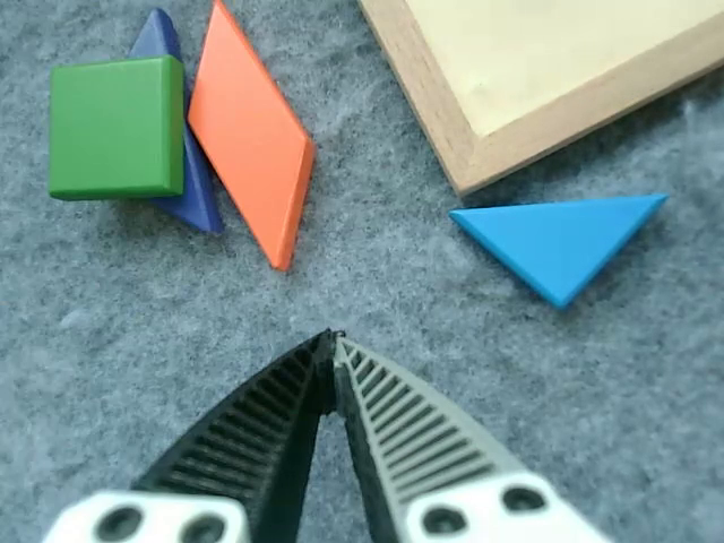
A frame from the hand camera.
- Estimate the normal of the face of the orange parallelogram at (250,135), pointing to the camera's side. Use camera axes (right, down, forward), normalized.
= x=-0.21, y=-0.05, z=-0.98
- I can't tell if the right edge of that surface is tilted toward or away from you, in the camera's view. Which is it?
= toward
